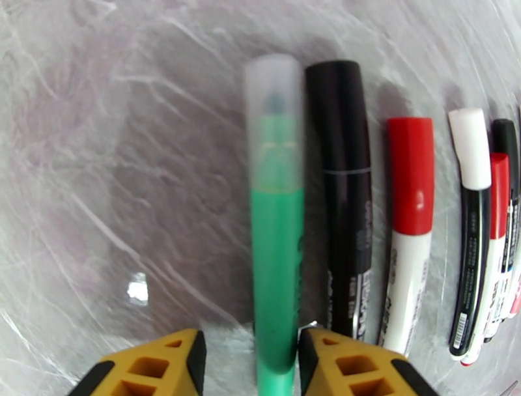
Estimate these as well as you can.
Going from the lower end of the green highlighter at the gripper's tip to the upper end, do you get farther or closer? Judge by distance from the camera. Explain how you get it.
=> Ends: upper column 272, row 54; lower column 274, row 395
Axis, lower to upper (right, down, forward): [-0.02, -0.99, -0.15]
Result: closer
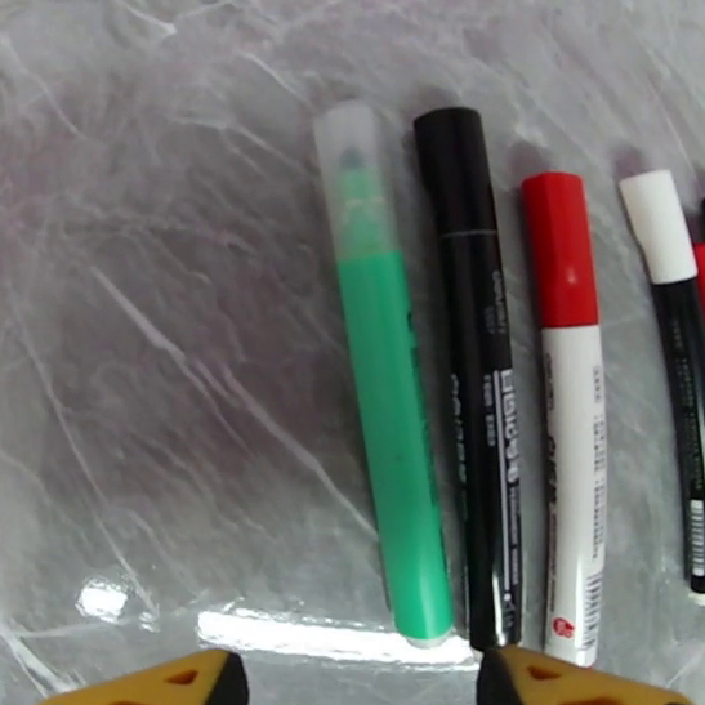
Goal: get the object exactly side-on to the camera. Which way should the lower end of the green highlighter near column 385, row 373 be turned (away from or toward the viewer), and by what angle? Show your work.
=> Ends: lower column 423, row 646; upper column 343, row 103
Axis, upper to lower (right, down, forward): [0.15, 0.99, 0.00]
Result: turn it 4 degrees toward the viewer
